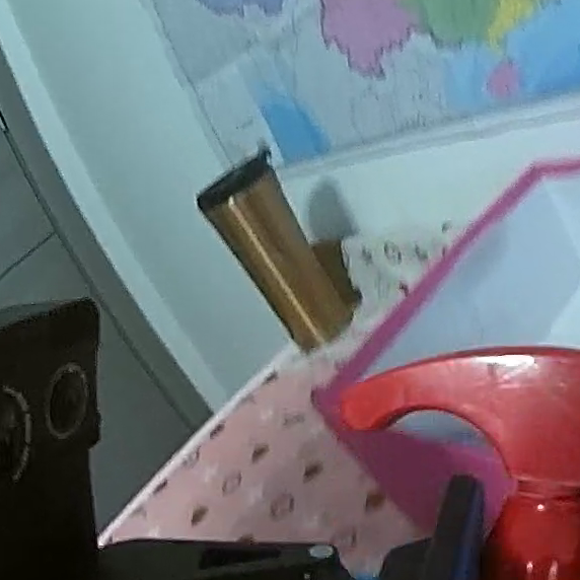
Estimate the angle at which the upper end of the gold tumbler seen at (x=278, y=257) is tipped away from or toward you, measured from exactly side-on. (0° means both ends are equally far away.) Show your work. Ends: upper (x=229, y=171); lower (x=330, y=341)
Axis, lower to upper (right, down, forward): (-0.51, -0.79, -0.34)
Result: toward me by 17°
